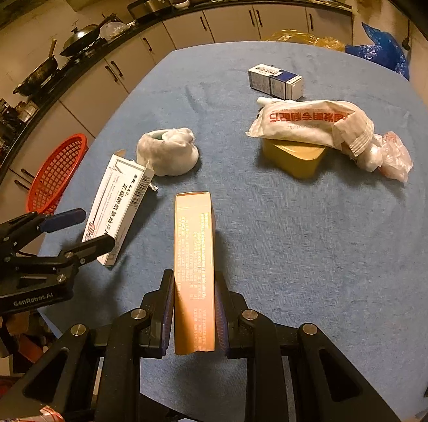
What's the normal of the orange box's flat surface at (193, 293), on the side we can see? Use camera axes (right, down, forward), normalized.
[-0.04, -0.46, -0.89]
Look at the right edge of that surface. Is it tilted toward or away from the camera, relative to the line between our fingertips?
toward
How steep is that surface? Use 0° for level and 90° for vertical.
9 degrees
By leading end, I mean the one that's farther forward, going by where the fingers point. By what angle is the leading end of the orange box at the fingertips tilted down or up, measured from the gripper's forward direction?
51 degrees up
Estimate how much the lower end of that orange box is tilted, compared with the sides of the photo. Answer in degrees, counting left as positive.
0
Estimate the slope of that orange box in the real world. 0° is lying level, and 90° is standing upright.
0 degrees
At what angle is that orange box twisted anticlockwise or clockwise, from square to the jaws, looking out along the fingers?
0 degrees
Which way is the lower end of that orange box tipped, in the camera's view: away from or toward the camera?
toward
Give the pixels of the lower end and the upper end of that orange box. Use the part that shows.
(195, 355) and (194, 191)
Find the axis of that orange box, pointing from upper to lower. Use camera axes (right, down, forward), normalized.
[0.05, 0.89, -0.46]
